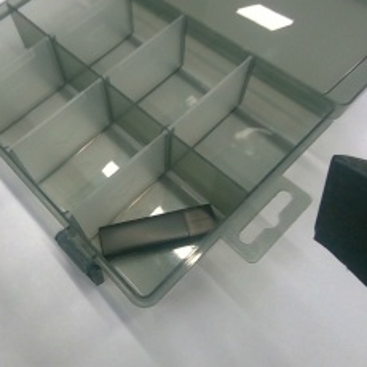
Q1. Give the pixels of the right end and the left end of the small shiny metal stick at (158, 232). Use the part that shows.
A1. (217, 218) and (100, 246)

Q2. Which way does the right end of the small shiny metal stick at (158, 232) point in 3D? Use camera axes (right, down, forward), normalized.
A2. [0.95, -0.23, 0.21]

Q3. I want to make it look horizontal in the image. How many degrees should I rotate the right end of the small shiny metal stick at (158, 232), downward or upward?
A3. Turn it 13 degrees down.

